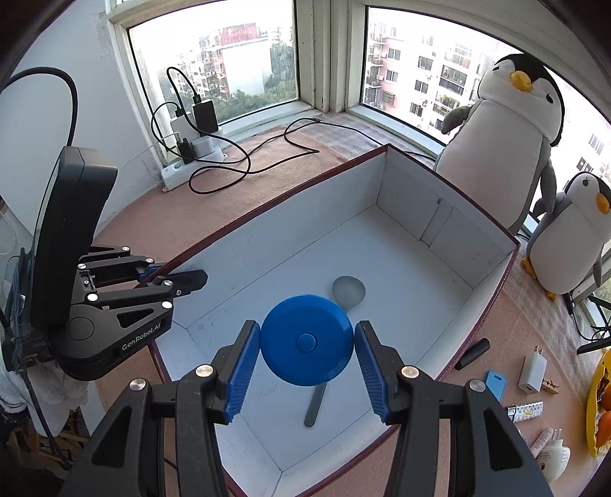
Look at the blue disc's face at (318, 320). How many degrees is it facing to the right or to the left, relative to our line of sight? 0 degrees
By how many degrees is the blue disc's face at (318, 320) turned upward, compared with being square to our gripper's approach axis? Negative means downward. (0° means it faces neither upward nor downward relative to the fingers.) 22
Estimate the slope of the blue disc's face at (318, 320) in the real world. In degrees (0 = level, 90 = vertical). 24 degrees
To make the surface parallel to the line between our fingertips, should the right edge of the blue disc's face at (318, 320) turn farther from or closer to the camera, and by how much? turn it 3 degrees farther from the camera
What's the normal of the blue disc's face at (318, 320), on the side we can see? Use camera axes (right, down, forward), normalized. [-0.06, -0.20, -0.98]
